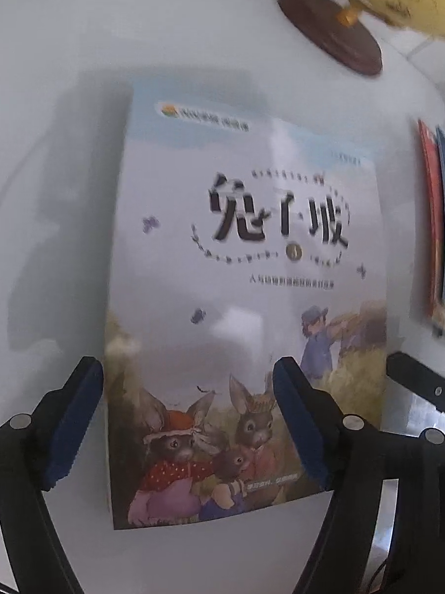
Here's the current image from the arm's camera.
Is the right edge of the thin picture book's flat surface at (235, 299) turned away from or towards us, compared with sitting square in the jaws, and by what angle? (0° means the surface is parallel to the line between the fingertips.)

Away by 14°.

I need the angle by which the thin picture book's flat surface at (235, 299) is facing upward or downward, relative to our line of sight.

Up by 4°.

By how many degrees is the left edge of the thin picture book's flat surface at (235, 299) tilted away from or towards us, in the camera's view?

Towards by 24°.

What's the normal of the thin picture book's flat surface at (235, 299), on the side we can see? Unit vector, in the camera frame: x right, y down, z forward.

x=0.37, y=-0.07, z=-0.93

